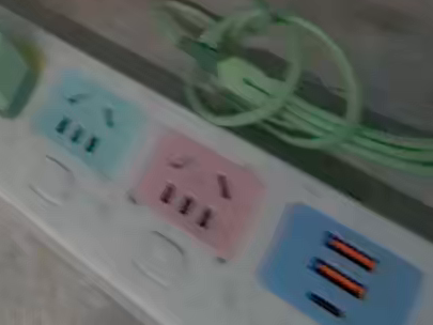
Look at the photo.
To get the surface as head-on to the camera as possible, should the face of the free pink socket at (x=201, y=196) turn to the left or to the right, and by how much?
Turn it 8° right.
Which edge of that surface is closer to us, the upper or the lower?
Lower.
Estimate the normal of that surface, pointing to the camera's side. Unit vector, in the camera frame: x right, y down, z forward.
[-0.13, -0.39, -0.91]
